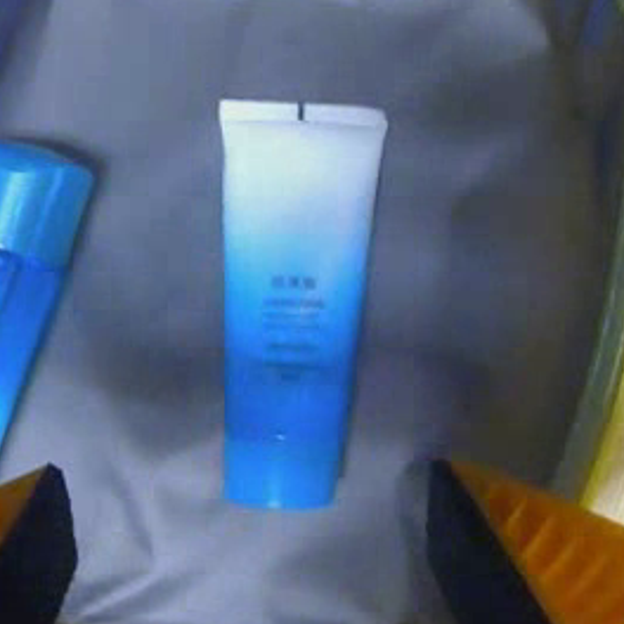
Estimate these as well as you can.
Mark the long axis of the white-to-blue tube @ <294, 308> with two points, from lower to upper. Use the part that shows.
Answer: <276, 511> and <307, 103>
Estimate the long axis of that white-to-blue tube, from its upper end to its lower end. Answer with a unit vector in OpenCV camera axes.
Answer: x=-0.06, y=1.00, z=-0.06
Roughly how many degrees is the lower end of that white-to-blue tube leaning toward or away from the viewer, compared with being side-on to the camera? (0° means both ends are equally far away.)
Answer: 4° toward
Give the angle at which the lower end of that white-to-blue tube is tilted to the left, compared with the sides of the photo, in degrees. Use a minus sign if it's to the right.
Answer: 4
